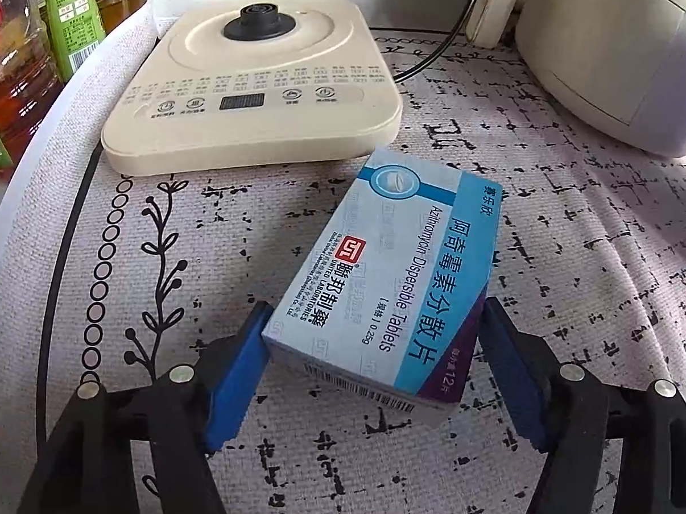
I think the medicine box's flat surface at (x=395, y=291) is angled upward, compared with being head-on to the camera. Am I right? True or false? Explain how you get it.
Normal (right, down, forward): [0.00, -0.57, -0.82]
Result: true
